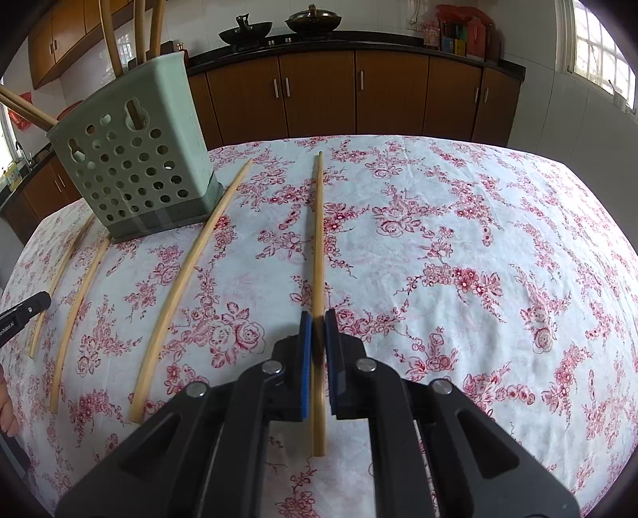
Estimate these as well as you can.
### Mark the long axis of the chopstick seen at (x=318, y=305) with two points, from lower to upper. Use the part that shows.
(x=317, y=456) and (x=319, y=152)

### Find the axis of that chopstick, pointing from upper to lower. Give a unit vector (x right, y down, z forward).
x=0.00, y=0.77, z=-0.64

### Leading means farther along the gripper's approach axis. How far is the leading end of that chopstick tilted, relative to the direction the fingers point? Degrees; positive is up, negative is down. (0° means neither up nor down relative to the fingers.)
36

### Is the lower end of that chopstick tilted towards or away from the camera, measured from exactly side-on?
Towards

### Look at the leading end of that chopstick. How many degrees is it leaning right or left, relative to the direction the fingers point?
0 degrees

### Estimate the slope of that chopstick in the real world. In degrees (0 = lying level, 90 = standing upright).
0 degrees

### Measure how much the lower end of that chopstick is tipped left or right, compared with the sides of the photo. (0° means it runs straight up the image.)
0 degrees

